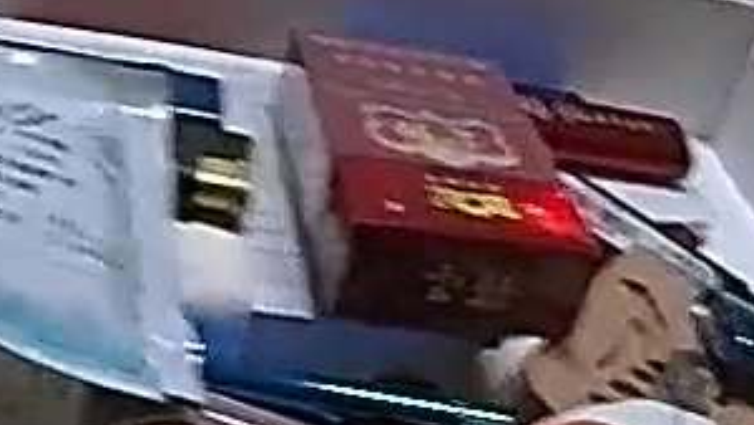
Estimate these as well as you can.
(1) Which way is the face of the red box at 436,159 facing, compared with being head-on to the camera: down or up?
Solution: up
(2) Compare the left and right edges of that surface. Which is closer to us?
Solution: the left edge
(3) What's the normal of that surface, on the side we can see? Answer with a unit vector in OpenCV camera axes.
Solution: x=0.25, y=-0.84, z=-0.49
